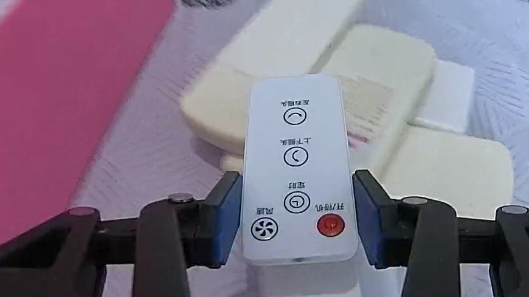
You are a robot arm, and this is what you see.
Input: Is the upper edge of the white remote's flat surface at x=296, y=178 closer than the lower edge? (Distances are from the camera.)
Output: No.
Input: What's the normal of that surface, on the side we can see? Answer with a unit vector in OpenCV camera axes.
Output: (-0.13, -0.55, -0.82)
